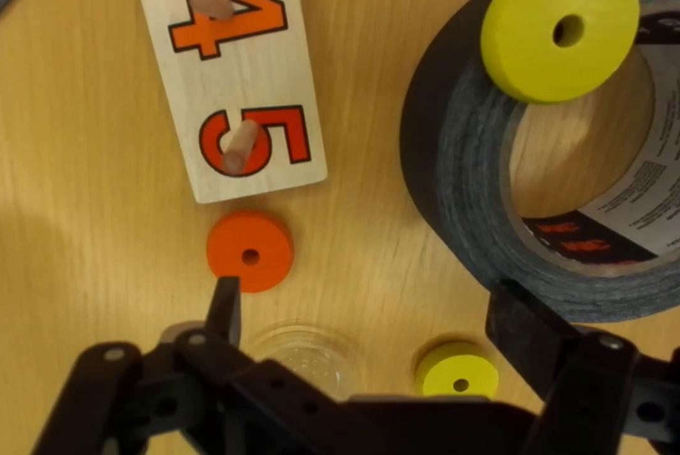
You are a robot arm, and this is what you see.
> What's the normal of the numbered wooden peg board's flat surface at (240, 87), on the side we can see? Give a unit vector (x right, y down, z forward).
x=0.11, y=0.34, z=-0.93
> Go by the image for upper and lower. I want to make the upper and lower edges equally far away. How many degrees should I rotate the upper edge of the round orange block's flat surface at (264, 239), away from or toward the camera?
Turn it 22° away from the camera.
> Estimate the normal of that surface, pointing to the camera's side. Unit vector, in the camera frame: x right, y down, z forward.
x=0.10, y=0.36, z=-0.93
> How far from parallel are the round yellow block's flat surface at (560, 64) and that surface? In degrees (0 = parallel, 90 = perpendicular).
2°.
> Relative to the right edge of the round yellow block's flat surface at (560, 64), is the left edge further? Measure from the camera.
No.
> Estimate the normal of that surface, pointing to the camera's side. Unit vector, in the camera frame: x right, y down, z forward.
x=0.12, y=0.34, z=-0.93
